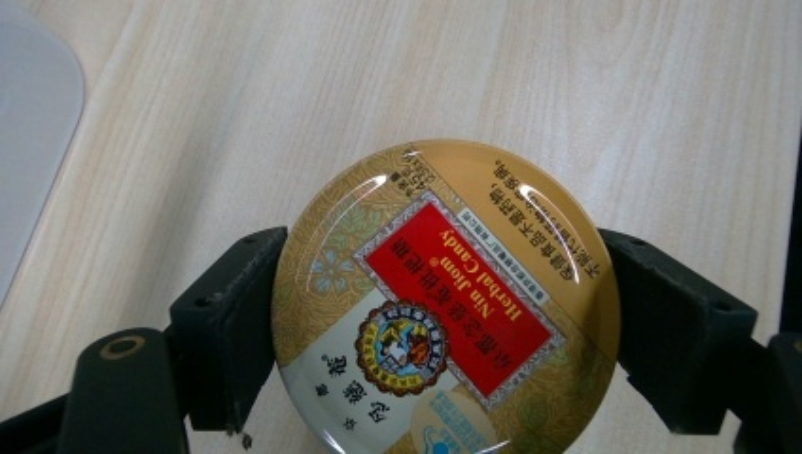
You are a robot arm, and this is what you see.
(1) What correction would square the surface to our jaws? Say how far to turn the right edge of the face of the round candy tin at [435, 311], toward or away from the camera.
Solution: 0°.
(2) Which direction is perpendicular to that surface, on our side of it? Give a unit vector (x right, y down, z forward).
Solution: x=-0.01, y=-0.07, z=-1.00
